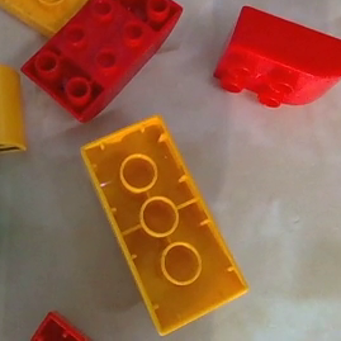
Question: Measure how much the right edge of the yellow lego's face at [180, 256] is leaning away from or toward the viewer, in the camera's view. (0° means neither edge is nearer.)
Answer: 6° away from the viewer

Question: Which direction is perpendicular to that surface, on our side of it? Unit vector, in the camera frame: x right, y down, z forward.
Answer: (0.08, -0.27, -0.96)

